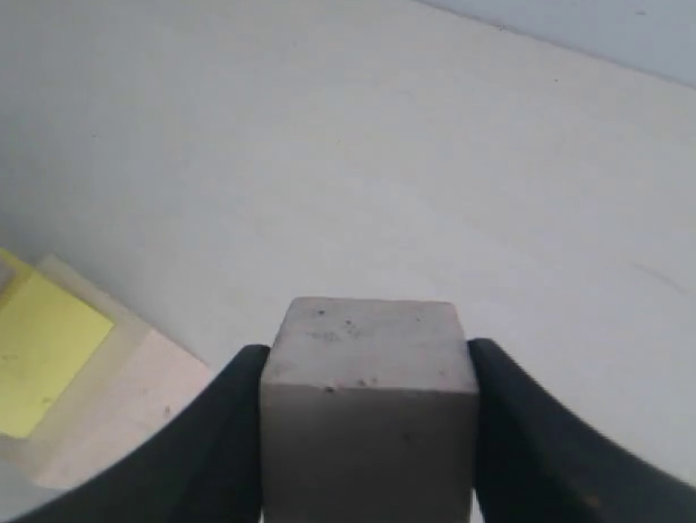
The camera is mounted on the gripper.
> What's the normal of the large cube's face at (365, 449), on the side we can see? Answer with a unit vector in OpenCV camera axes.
(-0.05, 0.24, -0.97)
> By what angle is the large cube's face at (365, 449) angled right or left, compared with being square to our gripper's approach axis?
2 deg left
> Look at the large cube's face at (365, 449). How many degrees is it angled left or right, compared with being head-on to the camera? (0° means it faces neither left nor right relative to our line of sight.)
1 deg left
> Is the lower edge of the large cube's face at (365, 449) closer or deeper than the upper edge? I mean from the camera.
deeper
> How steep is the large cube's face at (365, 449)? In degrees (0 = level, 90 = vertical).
40 deg
